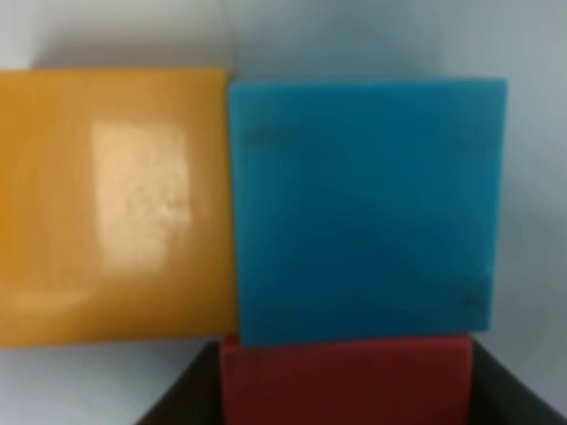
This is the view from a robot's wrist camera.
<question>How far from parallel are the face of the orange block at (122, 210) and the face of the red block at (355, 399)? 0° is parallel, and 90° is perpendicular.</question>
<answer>4 deg</answer>
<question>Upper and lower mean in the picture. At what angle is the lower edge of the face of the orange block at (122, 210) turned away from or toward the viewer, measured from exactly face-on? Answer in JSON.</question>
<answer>{"direction": "away", "degrees": 11}</answer>
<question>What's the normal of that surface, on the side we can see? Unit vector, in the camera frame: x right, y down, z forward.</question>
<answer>x=0.00, y=0.19, z=-0.98</answer>
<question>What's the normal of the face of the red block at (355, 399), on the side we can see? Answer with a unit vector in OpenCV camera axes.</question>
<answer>x=0.02, y=0.26, z=-0.96</answer>
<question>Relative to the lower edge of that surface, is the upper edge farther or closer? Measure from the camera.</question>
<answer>closer</answer>
